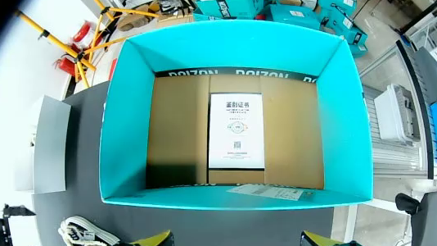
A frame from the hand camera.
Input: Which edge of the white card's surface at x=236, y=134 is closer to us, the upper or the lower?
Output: The lower edge
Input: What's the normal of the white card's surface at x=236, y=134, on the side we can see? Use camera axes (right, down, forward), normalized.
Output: (-0.11, -0.27, -0.96)
